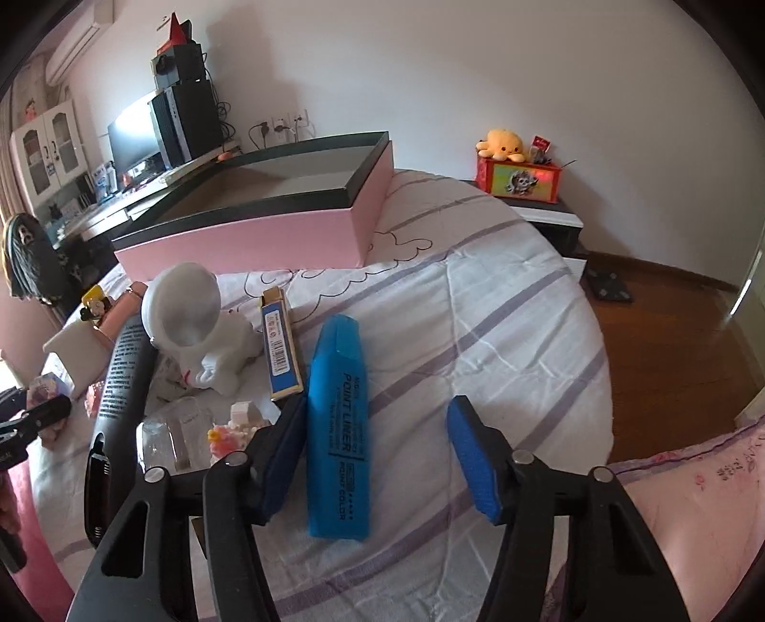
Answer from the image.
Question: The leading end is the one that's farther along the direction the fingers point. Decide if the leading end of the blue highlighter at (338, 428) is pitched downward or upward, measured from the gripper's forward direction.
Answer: upward

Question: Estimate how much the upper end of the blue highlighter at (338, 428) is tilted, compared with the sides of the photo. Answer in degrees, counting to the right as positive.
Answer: 0

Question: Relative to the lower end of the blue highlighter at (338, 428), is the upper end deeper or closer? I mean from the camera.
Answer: deeper

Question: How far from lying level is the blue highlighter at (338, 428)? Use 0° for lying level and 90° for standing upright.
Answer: 8°

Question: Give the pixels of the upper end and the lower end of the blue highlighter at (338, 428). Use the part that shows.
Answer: (339, 314) and (341, 540)

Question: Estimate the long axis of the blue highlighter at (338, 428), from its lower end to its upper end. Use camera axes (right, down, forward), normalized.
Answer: x=-0.07, y=-0.77, z=0.64

